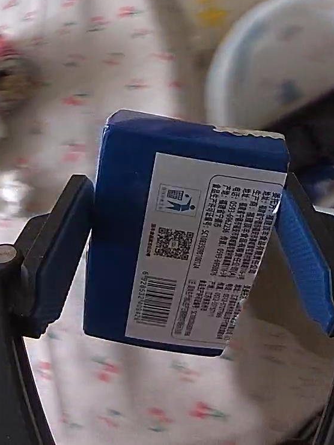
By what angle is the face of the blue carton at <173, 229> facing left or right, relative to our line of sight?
3 deg left
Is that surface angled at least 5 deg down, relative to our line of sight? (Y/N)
Y
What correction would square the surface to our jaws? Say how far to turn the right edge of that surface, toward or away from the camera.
turn it 1 deg away from the camera
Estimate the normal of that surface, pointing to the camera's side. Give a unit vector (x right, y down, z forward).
[-0.06, 0.47, -0.88]
